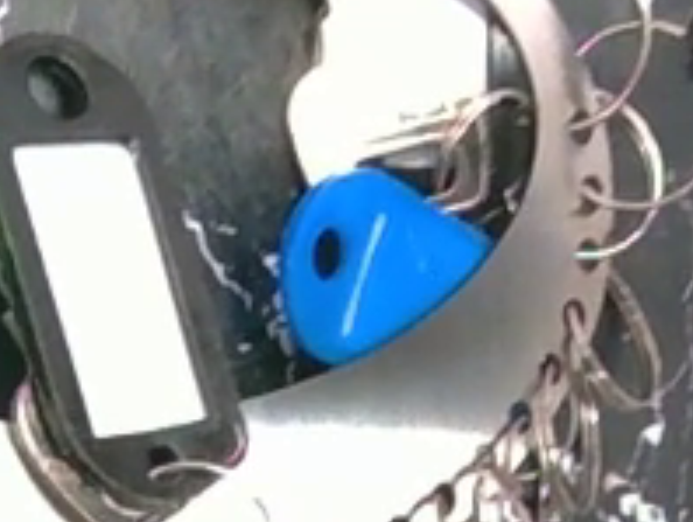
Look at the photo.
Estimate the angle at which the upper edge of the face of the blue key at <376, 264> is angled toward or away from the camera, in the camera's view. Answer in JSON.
{"direction": "away", "degrees": 1}
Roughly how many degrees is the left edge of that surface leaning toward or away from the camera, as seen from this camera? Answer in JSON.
{"direction": "toward", "degrees": 39}
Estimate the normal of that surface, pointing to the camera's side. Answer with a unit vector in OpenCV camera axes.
(0.62, -0.02, -0.79)
